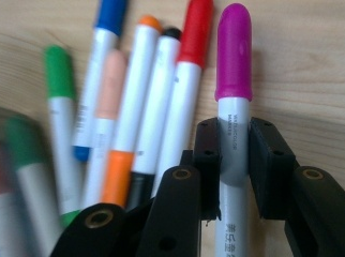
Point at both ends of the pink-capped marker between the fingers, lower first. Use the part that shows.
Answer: column 233, row 256 and column 234, row 3
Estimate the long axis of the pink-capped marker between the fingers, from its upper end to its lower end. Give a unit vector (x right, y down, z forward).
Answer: (-0.04, 0.99, -0.13)
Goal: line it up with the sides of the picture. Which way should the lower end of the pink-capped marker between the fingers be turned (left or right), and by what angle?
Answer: 0 degrees
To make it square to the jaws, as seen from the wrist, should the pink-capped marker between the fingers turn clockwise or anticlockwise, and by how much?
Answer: Turn it 1 degree anticlockwise
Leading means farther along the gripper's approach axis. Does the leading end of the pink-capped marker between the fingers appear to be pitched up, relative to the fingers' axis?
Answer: Yep
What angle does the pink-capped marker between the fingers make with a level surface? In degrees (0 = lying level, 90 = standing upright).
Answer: 1 degree
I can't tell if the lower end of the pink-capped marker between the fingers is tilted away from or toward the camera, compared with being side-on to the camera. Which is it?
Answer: Toward the camera
